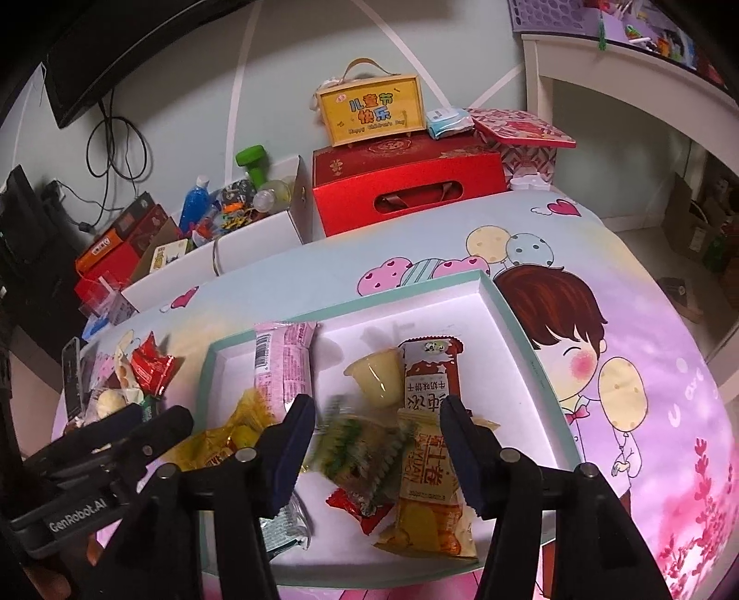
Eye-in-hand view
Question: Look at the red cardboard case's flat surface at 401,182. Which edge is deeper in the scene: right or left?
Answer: The right edge

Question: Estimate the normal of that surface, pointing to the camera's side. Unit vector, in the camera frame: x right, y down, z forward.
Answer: (0.08, 0.38, -0.92)

